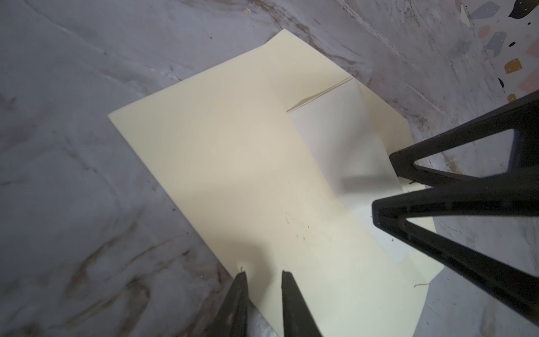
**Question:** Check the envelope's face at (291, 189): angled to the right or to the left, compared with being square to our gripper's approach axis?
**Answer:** To the right.

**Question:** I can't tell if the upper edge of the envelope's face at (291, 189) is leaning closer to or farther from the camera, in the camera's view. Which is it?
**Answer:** Farther from the camera.

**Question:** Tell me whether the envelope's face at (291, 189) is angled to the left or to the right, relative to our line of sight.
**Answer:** To the right.

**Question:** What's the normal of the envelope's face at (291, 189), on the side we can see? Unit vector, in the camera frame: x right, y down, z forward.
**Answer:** (0.39, -0.25, -0.89)

